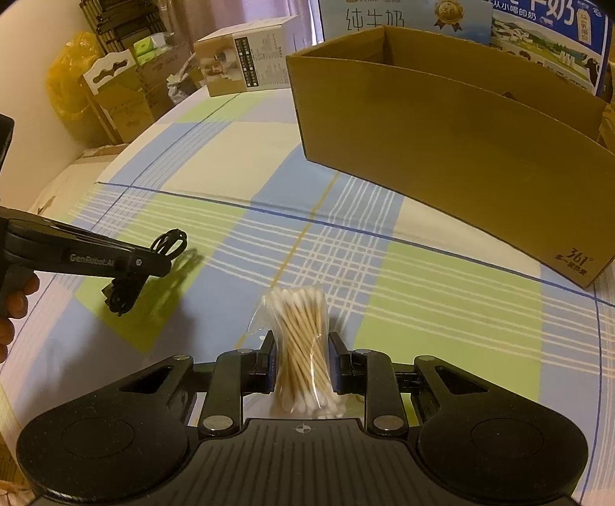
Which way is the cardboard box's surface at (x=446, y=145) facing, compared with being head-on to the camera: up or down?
down
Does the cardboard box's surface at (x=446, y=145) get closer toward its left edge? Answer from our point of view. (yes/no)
no
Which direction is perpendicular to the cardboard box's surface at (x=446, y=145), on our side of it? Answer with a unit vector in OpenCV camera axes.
x=-0.60, y=0.69, z=-0.40
